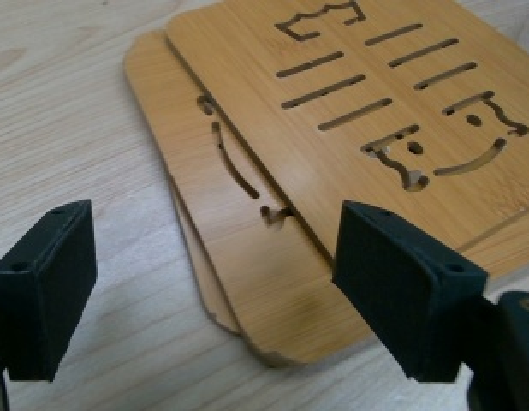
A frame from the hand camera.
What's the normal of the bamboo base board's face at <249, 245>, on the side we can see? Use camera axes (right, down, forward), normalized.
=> [0.25, -0.47, -0.85]
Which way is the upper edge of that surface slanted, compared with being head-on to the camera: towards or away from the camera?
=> Away from the camera.
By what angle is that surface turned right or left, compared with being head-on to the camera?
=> 13 degrees right.
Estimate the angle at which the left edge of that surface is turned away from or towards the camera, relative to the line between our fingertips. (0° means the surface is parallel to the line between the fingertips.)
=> 3 degrees towards the camera.
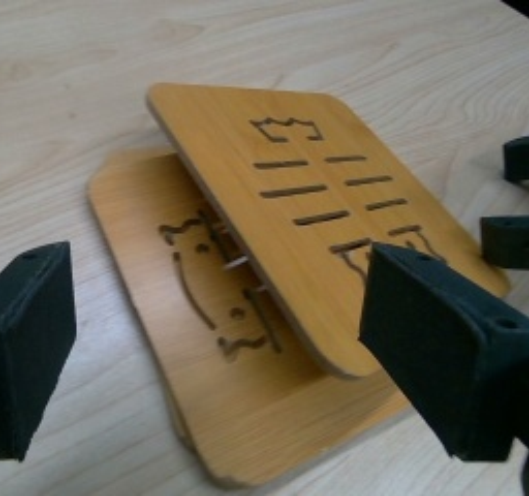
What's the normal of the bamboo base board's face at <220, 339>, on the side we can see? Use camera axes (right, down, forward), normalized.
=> [0.31, -0.53, -0.79]
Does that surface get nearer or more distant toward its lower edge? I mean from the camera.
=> Nearer.
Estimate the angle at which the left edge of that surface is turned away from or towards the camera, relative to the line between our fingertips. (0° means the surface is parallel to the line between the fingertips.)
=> 8 degrees towards the camera.
